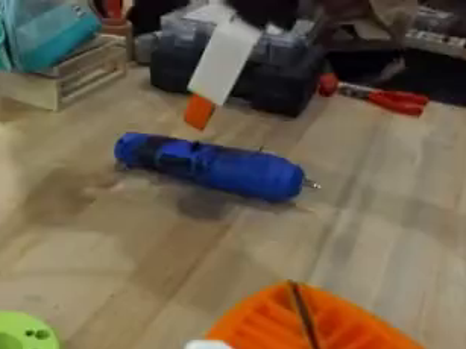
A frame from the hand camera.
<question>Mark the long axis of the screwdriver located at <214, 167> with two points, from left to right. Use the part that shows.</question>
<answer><115, 146> and <316, 188></answer>
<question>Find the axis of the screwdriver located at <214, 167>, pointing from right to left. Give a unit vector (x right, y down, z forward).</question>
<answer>[-0.95, -0.21, 0.23]</answer>
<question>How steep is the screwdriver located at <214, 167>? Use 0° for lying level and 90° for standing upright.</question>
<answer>2°</answer>
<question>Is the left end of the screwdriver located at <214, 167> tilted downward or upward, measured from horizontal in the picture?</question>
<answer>up</answer>
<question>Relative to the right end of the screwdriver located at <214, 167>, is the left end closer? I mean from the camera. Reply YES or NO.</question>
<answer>NO</answer>
